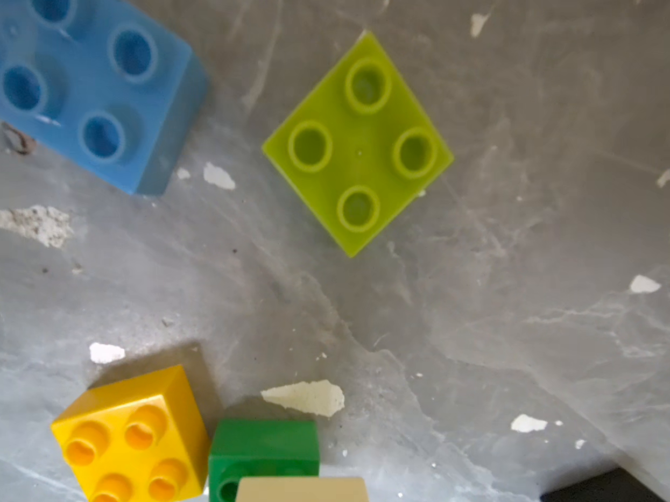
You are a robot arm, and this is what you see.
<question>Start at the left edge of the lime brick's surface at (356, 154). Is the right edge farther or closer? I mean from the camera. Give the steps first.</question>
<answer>Normal (right, down, forward): (0.15, 0.12, -0.98)
Result: farther</answer>
